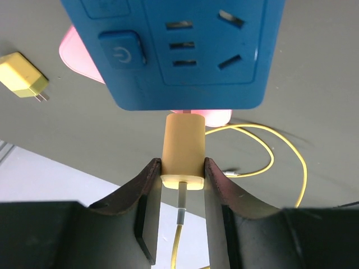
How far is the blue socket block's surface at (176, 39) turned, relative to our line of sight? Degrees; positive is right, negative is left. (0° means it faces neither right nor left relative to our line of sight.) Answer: -9
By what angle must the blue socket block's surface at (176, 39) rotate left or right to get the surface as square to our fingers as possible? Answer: turn it 6 deg right
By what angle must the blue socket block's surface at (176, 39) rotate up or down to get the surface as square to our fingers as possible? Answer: turn it 5 deg up
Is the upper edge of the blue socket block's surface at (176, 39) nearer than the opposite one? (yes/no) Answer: yes
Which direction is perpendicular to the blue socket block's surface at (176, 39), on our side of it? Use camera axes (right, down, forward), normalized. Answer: (-0.12, 0.81, -0.58)
